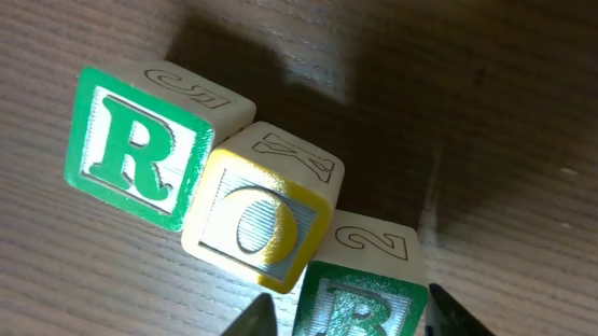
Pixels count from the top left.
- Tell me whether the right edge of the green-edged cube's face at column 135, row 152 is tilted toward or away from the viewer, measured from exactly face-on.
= toward
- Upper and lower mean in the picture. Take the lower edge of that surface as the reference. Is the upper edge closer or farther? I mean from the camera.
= closer
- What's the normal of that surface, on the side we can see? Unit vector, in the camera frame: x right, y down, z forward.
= x=-0.20, y=0.27, z=-0.94
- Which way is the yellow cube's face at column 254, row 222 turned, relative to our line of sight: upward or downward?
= down
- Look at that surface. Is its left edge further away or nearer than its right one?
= further away
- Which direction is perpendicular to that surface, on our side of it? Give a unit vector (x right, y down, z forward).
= x=-0.18, y=0.30, z=-0.94
